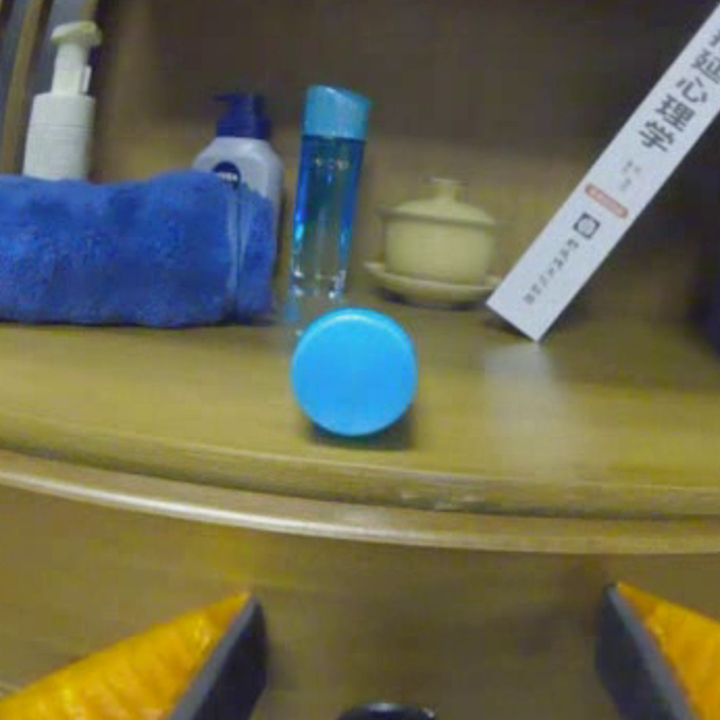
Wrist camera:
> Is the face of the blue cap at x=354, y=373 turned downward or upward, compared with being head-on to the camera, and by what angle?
7 deg down.
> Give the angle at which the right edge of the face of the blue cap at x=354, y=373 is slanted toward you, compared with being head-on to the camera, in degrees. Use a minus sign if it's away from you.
5
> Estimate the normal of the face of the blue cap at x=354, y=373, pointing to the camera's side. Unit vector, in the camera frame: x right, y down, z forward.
[-0.08, 0.11, -0.99]
